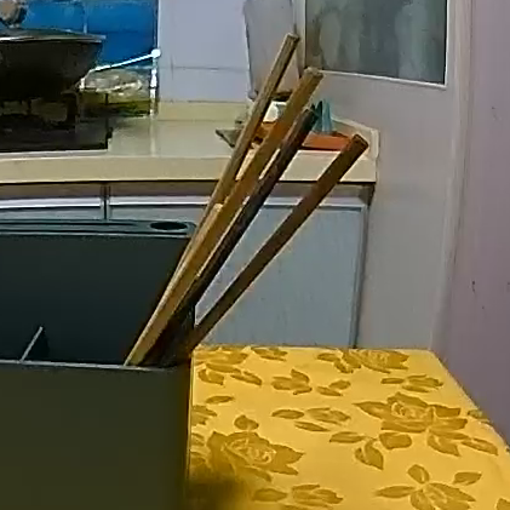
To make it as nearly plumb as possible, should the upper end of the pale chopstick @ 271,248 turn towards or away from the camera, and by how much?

Turn it away from the camera by 12°

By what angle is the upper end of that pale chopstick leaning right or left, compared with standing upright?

Right by 35°

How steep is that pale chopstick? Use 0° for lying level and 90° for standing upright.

54°

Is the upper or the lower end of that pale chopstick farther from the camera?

The lower end

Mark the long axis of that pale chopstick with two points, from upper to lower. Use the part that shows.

364,137 and 177,359

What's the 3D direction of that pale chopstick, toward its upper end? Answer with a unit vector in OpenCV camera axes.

x=0.59, y=-0.71, z=-0.38

